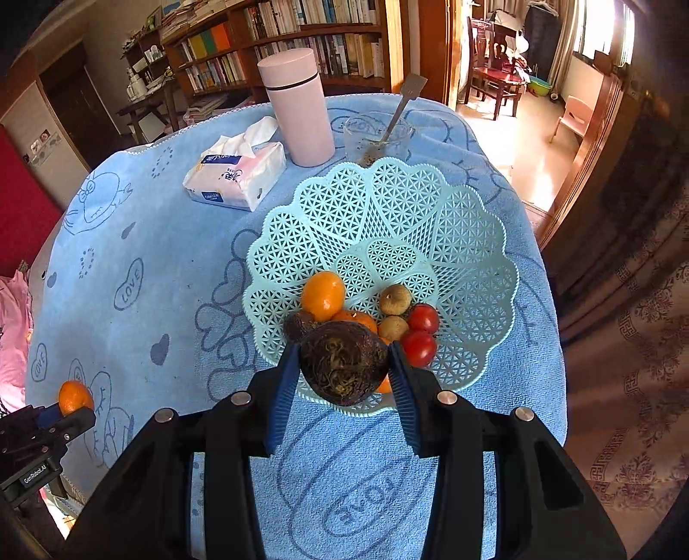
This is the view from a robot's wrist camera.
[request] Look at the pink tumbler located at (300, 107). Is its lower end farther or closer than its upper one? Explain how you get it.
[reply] Ends: lower (316, 166); upper (284, 50)
Axis, upper to lower (right, down, forward): x=0.11, y=0.40, z=0.91
Result: Farther
